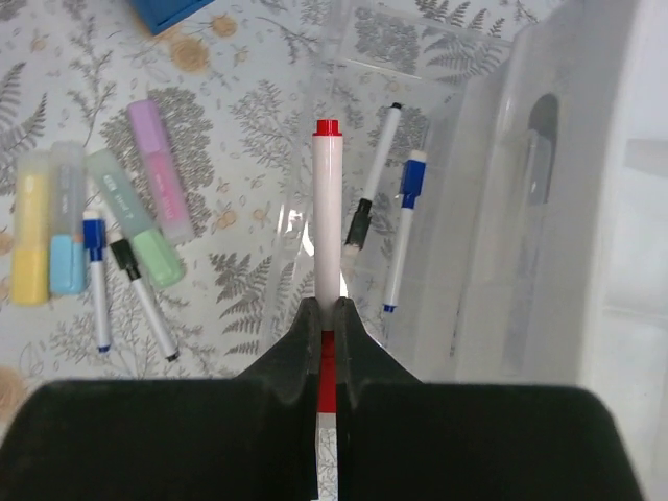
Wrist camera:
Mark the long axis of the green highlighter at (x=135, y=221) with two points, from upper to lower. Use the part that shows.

(x=96, y=152) and (x=172, y=284)

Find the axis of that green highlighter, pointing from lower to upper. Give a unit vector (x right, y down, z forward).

x=-0.51, y=-0.86, z=0.01

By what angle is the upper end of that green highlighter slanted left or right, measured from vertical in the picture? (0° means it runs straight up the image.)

Left by 30°

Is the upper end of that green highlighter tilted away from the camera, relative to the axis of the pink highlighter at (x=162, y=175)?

Yes

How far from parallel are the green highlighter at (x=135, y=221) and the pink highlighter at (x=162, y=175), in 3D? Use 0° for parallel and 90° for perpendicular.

16°

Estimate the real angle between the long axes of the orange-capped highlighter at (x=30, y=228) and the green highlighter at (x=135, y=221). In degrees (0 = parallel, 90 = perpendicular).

29°

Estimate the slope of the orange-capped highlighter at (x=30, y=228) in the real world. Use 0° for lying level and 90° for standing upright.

2°

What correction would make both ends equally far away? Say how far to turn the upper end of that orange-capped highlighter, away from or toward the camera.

Turn it toward the camera by 8°

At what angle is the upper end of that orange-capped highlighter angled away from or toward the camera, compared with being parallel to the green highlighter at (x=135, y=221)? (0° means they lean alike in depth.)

Toward the camera by 13°

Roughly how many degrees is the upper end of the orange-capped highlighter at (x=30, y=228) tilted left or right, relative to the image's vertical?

Right by 1°

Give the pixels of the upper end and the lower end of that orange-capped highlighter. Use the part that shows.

(x=32, y=150) and (x=28, y=305)

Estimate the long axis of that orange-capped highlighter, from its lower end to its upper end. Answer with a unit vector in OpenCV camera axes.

x=-0.03, y=-1.00, z=0.09

